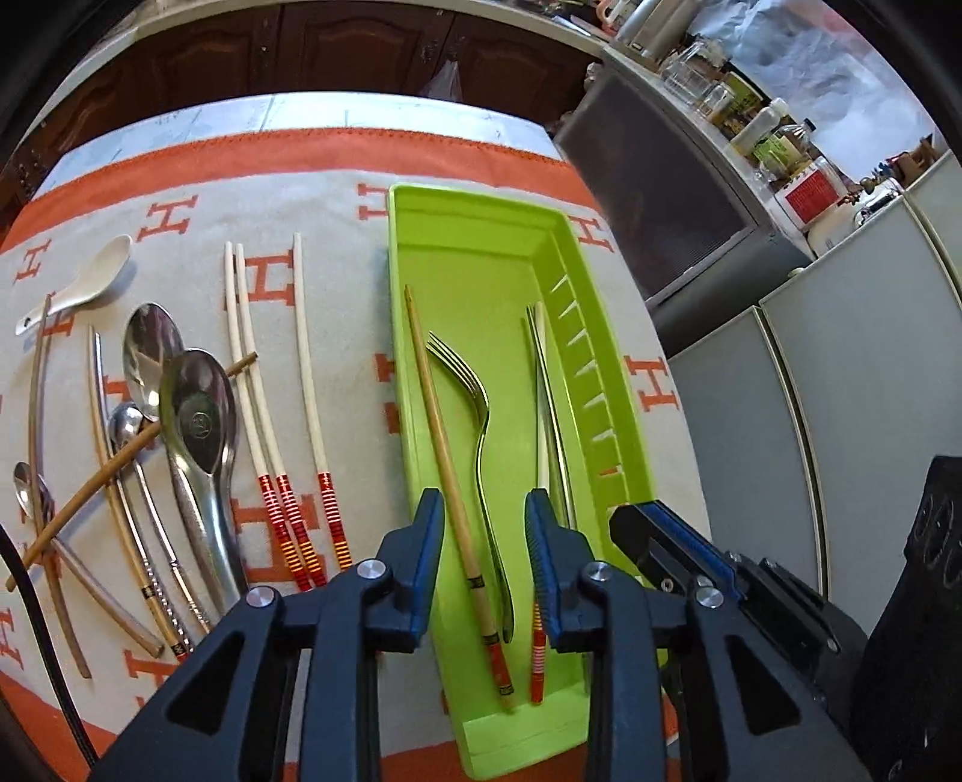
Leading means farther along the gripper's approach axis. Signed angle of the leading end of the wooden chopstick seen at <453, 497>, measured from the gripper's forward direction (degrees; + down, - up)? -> -58
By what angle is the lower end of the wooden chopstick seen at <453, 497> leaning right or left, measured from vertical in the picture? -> 14° right.
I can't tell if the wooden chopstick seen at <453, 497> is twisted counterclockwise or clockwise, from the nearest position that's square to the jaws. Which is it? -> Counterclockwise.
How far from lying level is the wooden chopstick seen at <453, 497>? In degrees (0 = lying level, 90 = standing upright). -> 0°.
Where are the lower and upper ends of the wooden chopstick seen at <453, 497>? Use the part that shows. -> <510, 704> and <407, 285>
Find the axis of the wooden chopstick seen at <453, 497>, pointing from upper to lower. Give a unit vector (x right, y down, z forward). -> (0.25, 0.92, -0.31)
